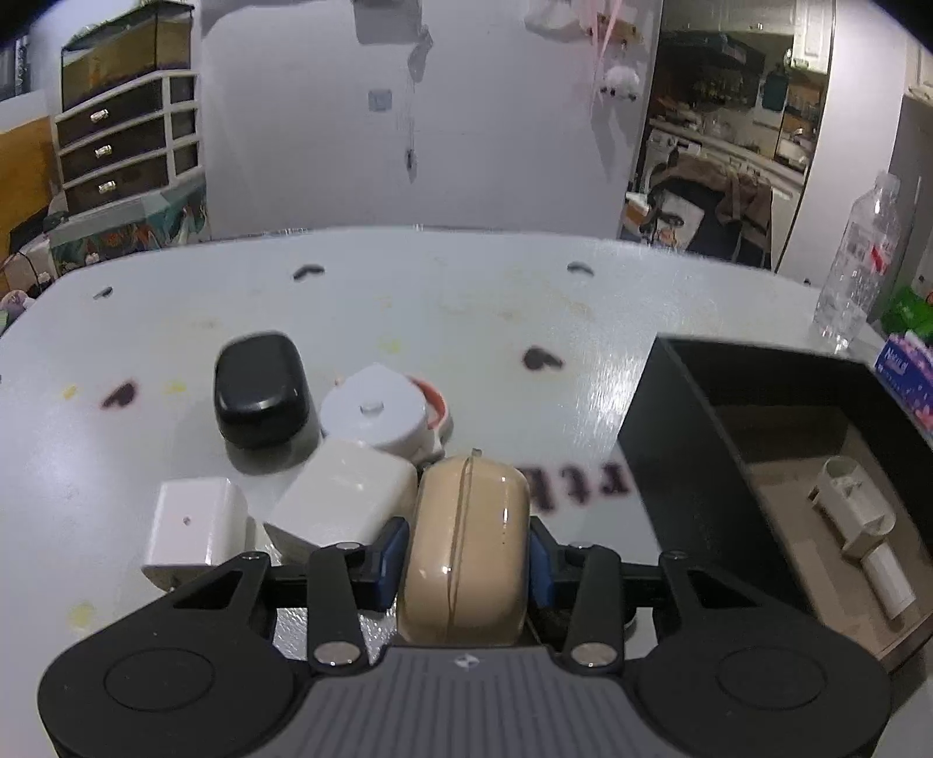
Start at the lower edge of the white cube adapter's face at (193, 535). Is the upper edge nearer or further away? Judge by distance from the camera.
Further away
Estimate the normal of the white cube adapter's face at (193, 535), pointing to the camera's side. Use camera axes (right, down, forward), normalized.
x=0.10, y=-0.77, z=-0.64
